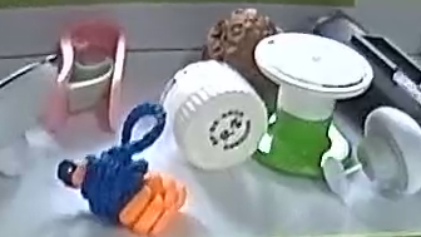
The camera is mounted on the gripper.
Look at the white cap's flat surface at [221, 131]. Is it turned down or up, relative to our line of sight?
Down.
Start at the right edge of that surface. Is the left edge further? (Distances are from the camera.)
No.
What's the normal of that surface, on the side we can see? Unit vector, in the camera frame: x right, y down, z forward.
(0.39, 0.46, -0.80)
